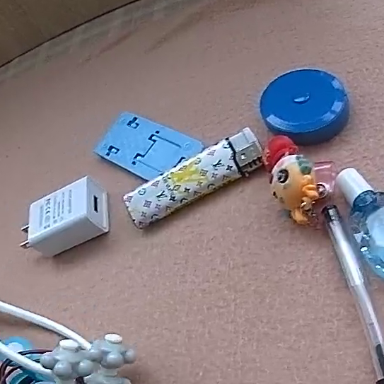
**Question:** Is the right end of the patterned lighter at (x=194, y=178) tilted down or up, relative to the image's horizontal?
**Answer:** up

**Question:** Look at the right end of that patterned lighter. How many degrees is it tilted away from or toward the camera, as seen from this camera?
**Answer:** 7 deg toward the camera

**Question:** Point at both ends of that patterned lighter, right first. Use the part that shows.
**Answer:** (x=260, y=143) and (x=128, y=215)

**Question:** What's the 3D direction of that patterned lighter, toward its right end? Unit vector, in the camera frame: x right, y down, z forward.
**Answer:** (0.87, -0.48, -0.14)

